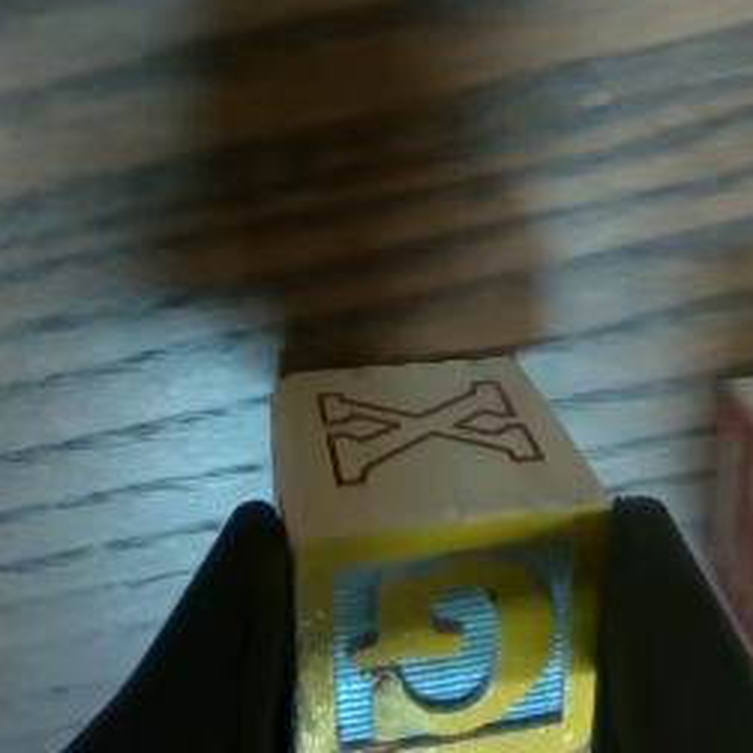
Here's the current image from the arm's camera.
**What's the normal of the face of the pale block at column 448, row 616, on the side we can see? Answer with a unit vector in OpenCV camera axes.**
(0.08, 0.32, -0.94)

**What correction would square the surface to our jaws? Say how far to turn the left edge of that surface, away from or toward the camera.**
turn it 8° away from the camera

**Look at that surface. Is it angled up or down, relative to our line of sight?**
down

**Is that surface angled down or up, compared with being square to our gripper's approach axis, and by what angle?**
17° up

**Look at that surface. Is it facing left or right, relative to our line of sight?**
right

